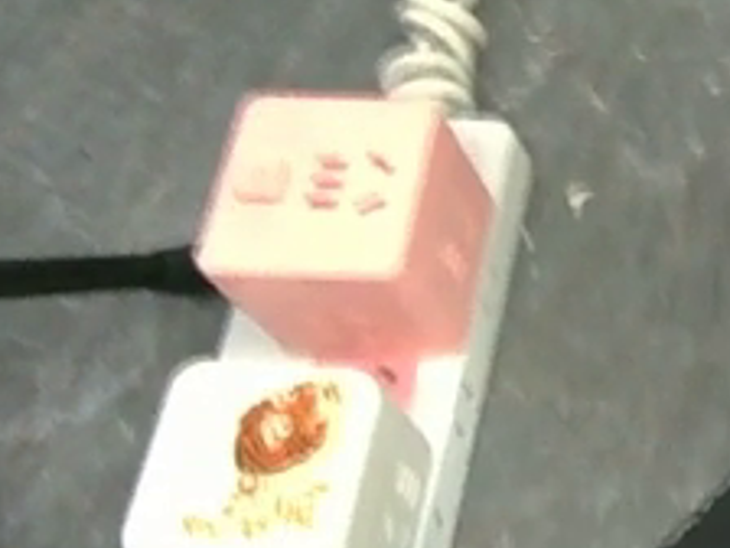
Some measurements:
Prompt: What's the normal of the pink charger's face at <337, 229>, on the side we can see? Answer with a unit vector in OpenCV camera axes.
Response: x=-0.33, y=-0.44, z=-0.83

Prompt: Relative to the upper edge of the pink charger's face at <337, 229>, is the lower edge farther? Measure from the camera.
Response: No.

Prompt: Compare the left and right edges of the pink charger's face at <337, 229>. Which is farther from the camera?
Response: The left edge.

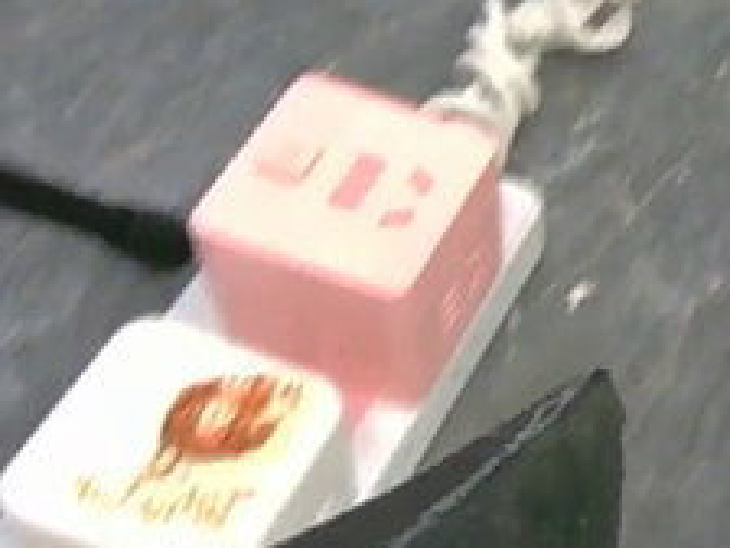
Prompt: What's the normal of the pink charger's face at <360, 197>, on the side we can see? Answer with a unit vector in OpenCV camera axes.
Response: x=-0.08, y=-0.57, z=-0.82

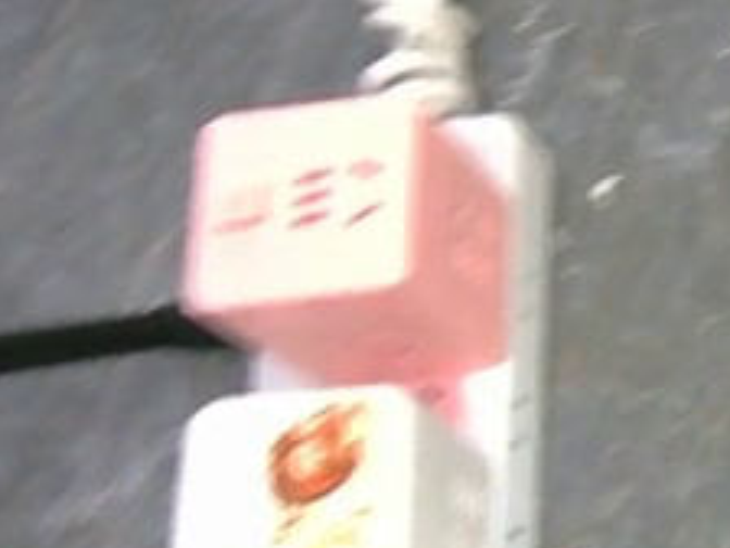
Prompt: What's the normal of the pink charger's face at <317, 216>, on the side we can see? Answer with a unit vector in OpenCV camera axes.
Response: x=-0.45, y=-0.42, z=-0.79

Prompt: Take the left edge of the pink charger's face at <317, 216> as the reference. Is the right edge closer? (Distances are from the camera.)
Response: Yes.

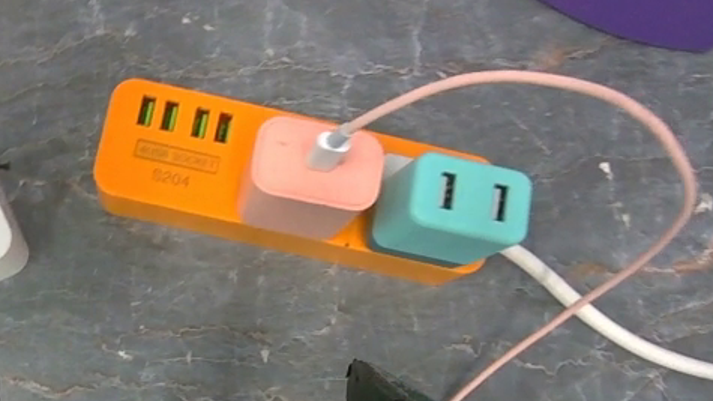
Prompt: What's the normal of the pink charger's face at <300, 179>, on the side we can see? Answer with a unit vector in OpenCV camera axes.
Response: x=0.27, y=-0.24, z=-0.93

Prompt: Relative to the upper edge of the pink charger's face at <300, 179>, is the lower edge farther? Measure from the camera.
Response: No.

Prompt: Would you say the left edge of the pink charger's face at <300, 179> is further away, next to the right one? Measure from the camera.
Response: No.

